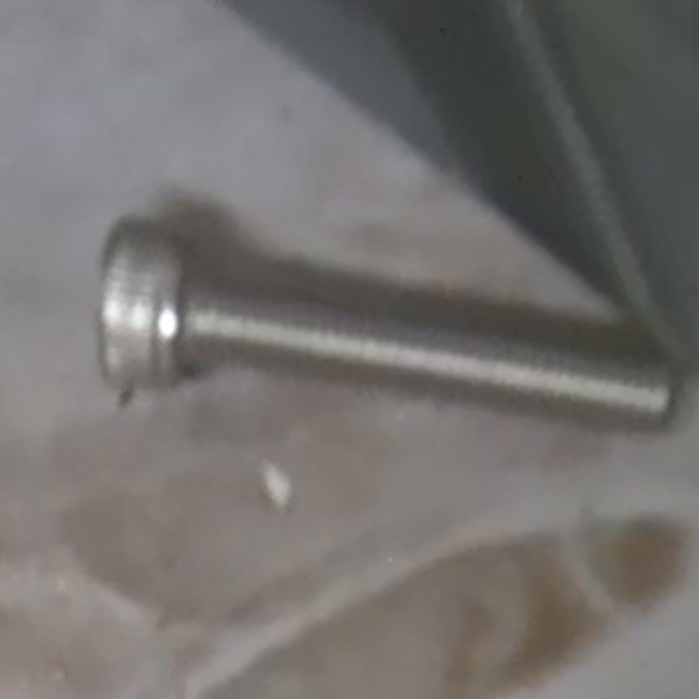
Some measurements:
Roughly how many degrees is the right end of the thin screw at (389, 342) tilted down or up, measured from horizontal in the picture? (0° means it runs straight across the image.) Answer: down by 9°
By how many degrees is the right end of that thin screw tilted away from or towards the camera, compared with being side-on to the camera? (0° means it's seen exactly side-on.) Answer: towards the camera by 4°
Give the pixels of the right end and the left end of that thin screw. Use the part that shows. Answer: (681, 388) and (99, 296)
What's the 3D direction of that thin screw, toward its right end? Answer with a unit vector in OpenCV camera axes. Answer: [0.99, 0.15, -0.09]
